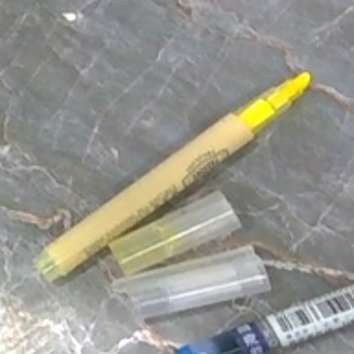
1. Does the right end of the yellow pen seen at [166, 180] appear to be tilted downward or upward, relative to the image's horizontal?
up
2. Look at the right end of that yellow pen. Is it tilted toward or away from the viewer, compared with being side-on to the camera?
away
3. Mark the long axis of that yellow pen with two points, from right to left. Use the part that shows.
[309, 75] and [40, 272]
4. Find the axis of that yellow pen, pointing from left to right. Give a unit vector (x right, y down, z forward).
x=0.76, y=-0.62, z=0.18
